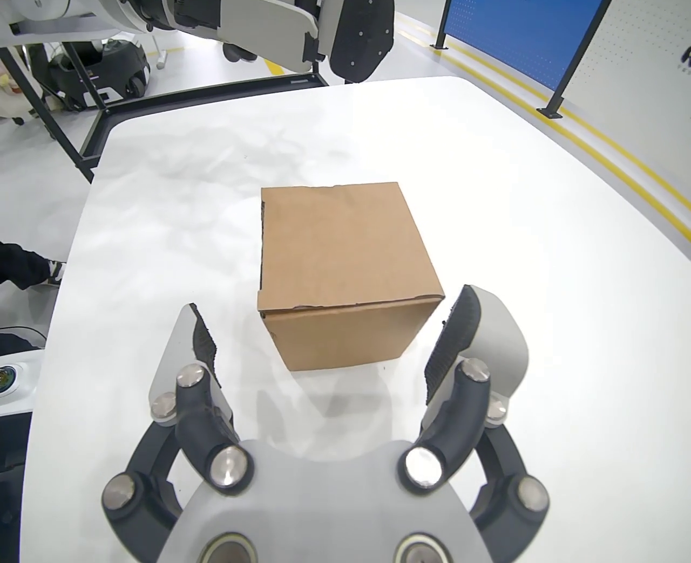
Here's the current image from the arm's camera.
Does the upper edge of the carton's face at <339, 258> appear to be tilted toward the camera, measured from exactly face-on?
Nope.
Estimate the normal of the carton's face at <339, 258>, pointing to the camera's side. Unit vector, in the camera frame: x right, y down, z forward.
x=0.05, y=-0.51, z=-0.86
